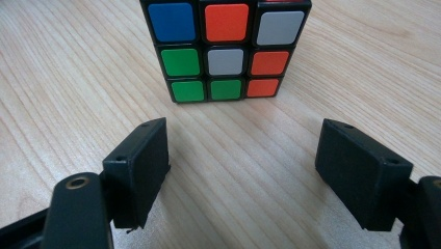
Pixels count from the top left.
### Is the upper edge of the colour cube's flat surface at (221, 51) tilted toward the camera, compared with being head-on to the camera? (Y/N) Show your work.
Normal (right, down, forward): [0.06, 0.86, -0.51]
Result: Y

